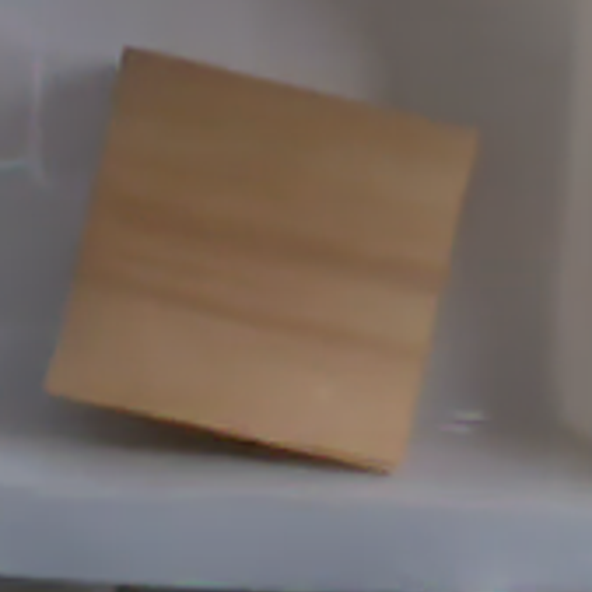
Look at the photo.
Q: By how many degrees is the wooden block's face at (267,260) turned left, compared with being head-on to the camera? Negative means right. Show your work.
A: Normal (right, down, forward): [0.10, 0.03, -0.99]
Result: -5
